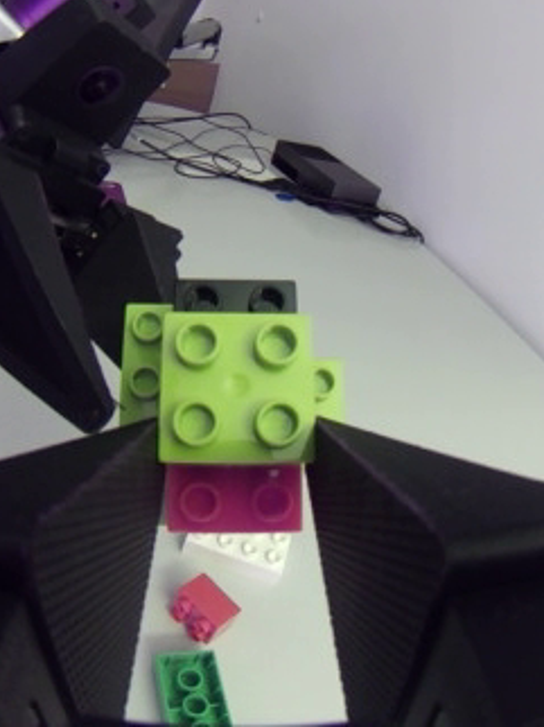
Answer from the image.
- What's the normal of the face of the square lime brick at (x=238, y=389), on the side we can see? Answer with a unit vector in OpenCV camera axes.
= [0.05, -0.13, -0.99]
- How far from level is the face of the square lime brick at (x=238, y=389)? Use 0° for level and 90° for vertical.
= 46°
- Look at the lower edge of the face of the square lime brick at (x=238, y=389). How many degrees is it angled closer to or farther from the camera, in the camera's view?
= 5° closer
